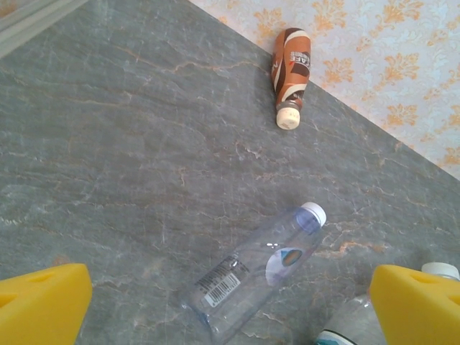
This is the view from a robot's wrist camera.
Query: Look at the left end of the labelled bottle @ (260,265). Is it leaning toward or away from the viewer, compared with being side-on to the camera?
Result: toward the viewer
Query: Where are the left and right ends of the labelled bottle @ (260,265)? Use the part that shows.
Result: (197,329) and (319,206)
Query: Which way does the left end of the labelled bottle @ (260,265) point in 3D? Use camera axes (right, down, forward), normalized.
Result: (-0.67, 0.40, -0.62)
